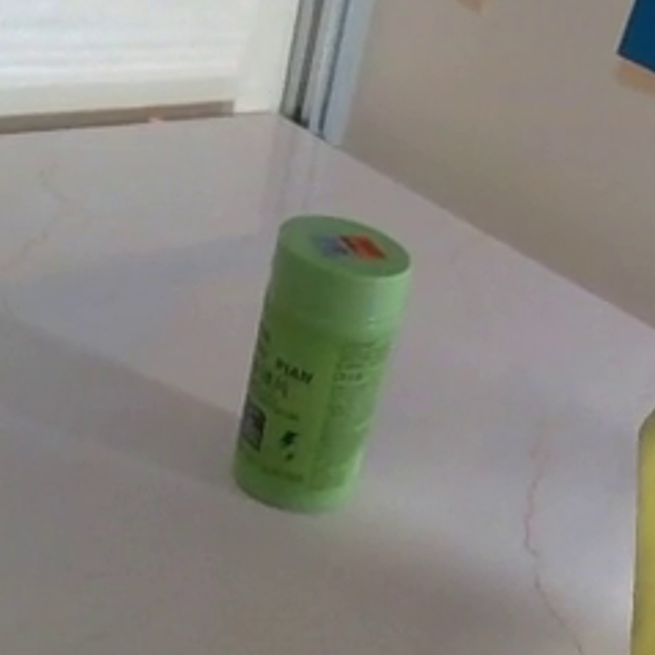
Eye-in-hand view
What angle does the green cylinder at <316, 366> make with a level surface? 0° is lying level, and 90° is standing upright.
88°.

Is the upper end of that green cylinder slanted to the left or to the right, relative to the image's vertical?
To the right.

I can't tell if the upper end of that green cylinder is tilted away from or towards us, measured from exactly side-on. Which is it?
Towards us.

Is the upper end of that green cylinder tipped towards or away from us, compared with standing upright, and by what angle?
2° away from us.

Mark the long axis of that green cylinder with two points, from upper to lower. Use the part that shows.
<349, 222> and <284, 508>

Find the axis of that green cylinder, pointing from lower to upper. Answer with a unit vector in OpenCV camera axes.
x=0.21, y=-0.88, z=-0.43

